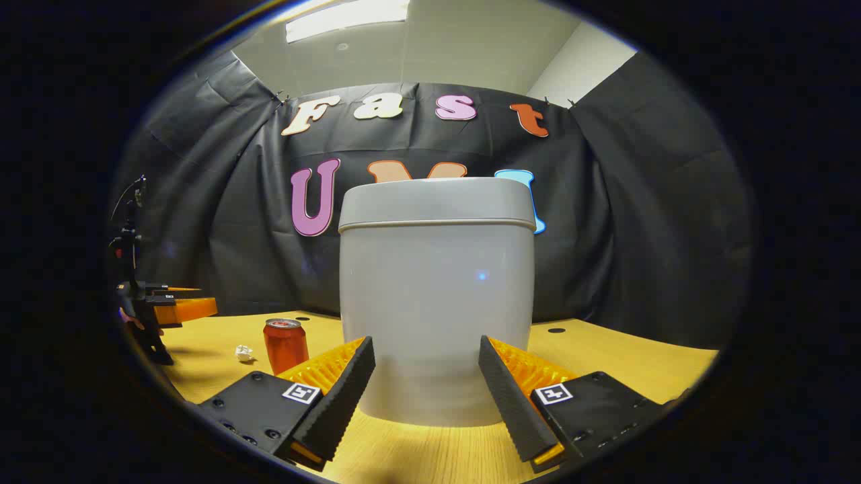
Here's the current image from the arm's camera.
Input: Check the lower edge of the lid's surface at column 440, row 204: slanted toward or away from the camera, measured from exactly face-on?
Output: toward
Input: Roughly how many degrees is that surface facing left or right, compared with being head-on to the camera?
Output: left by 2 deg
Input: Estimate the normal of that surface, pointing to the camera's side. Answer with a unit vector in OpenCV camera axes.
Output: [-0.08, -0.14, -0.99]
